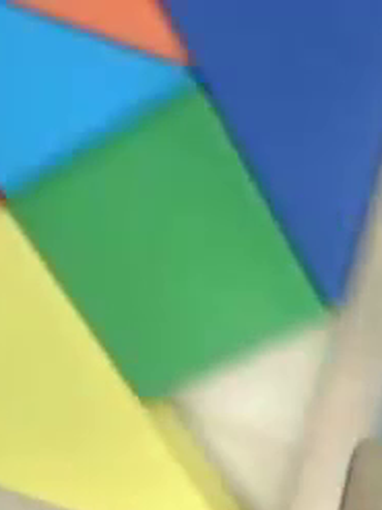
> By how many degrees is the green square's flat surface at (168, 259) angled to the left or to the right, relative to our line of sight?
20° left
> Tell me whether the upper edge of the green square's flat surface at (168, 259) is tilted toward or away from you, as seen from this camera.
Toward
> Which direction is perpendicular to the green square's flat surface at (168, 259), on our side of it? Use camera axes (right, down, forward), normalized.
x=-0.30, y=0.30, z=-0.91
